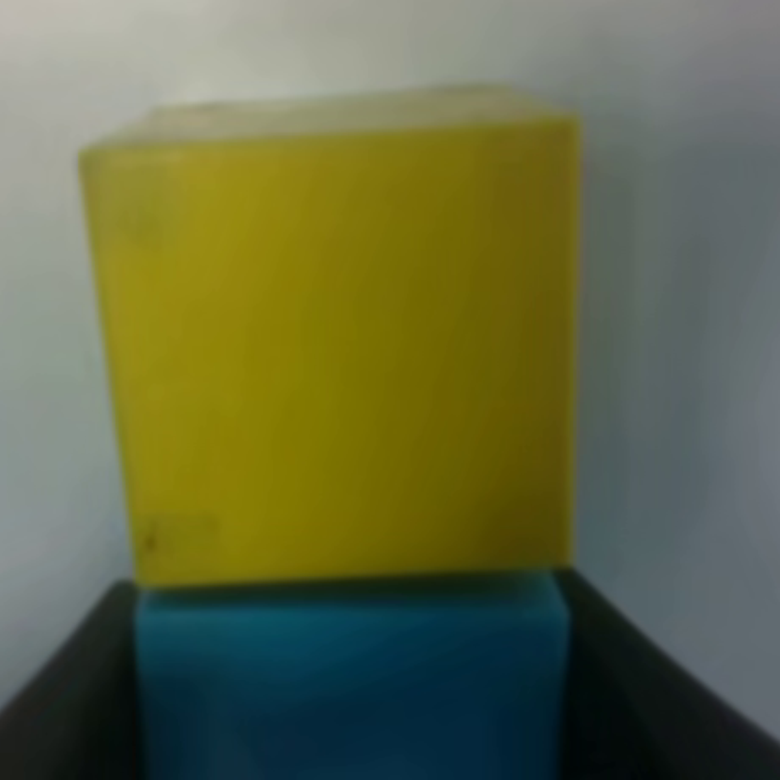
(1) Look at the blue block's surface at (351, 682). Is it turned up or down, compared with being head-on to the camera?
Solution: Down.
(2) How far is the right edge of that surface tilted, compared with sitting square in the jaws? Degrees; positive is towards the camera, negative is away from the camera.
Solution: 2
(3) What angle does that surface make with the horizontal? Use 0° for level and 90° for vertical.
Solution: 1 degree.
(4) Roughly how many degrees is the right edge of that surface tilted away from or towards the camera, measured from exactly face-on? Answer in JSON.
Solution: {"direction": "away", "degrees": 3}
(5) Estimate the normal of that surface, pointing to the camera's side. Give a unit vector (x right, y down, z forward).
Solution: x=0.09, y=0.32, z=-0.94
